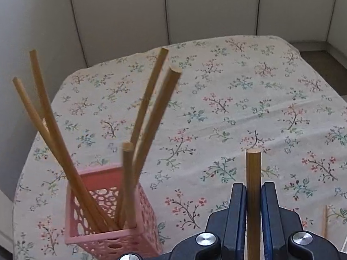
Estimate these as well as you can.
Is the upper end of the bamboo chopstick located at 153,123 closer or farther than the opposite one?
closer
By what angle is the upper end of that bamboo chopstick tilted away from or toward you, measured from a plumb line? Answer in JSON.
{"direction": "toward", "degrees": 6}
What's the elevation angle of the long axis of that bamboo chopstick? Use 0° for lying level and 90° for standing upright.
62°
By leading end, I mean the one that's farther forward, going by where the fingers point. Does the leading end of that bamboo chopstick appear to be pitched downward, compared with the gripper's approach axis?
yes
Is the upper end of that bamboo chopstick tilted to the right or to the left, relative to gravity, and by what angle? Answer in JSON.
{"direction": "right", "degrees": 28}
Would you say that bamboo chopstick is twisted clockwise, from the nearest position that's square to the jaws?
yes
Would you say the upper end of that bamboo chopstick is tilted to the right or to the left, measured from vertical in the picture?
right
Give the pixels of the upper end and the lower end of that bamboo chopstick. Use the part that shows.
175,69 and 133,179
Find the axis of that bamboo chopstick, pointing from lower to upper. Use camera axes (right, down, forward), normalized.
[0.33, -0.70, -0.63]
